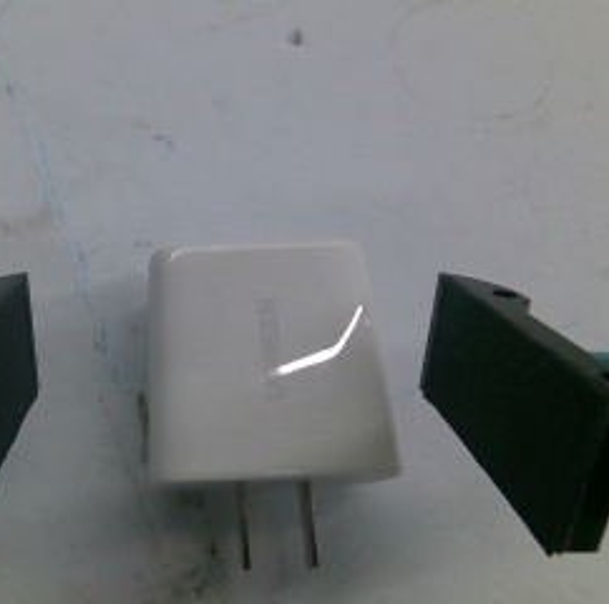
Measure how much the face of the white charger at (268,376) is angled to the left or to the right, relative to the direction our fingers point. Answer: 2 degrees left.
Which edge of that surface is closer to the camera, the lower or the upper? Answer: Lower.
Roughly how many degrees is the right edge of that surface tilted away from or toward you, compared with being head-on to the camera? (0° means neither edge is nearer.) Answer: 7 degrees away.
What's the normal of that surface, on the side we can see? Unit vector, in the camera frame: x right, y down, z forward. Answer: [0.17, -0.41, -0.90]
